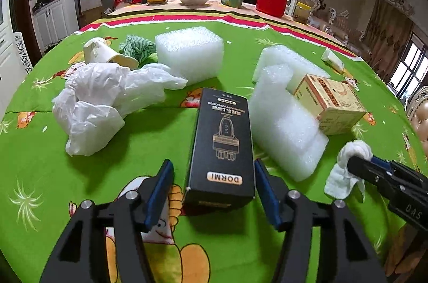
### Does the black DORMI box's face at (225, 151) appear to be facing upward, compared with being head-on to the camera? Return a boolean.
true

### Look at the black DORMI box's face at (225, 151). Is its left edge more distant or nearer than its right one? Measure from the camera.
nearer

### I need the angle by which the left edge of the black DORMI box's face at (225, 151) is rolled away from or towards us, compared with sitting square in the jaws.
towards by 13 deg

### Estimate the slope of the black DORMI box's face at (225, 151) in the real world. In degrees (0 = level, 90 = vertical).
6 deg

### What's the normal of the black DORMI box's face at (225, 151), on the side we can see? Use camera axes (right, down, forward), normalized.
(0.23, -0.52, -0.82)

